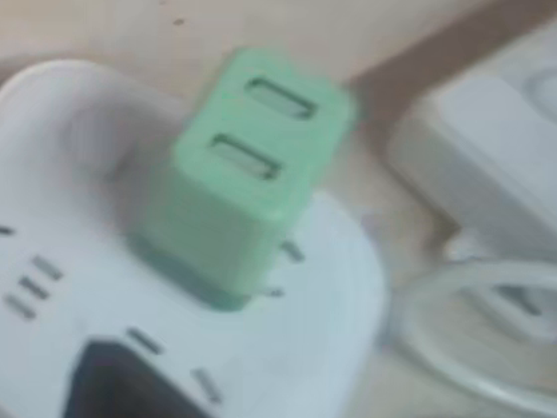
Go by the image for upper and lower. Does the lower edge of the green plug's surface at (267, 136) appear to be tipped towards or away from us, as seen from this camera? towards
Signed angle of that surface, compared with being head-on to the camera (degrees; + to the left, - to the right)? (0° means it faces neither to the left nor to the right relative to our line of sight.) -14
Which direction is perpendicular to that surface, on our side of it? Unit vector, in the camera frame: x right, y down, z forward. (0.22, -0.50, -0.84)
